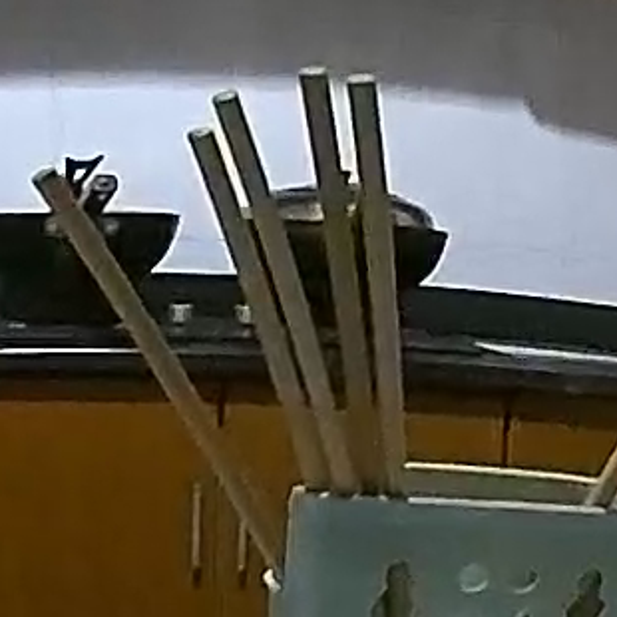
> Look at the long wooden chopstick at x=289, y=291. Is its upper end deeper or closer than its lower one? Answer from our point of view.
closer
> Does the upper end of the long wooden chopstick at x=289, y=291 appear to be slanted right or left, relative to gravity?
left
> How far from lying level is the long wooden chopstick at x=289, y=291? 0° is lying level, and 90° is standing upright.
59 deg
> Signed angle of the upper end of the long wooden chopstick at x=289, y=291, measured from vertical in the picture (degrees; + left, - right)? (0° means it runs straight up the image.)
18
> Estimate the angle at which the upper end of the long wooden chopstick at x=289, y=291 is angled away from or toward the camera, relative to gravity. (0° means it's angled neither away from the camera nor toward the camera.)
27 deg toward
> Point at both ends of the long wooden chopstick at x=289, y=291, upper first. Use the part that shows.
x=221, y=93 and x=350, y=493
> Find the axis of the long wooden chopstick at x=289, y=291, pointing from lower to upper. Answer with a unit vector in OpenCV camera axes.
[-0.25, -0.86, -0.44]
